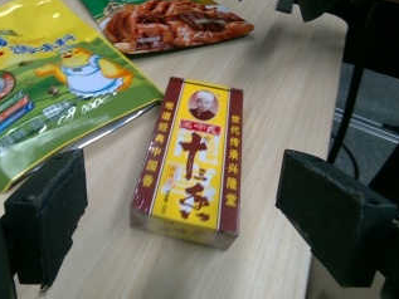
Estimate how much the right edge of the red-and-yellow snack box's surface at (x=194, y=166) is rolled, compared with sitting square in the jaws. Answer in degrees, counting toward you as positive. -5
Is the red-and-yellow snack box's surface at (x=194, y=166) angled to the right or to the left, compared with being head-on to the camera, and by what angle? to the right by 13 degrees
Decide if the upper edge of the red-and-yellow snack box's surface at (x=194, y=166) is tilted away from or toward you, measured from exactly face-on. away from me
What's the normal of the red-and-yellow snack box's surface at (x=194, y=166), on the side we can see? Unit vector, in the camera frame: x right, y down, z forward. (0.19, -0.61, -0.77)
